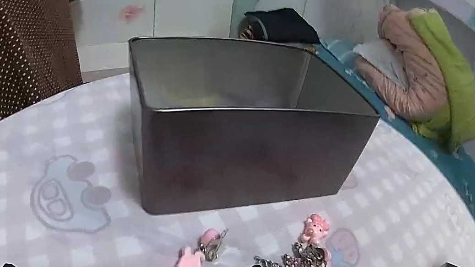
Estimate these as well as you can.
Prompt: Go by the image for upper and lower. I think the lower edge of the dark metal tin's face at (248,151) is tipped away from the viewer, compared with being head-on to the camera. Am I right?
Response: Yes

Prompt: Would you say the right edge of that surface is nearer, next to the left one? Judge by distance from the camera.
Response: No

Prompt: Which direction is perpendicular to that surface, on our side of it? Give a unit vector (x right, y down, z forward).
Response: [0.33, 0.61, -0.72]

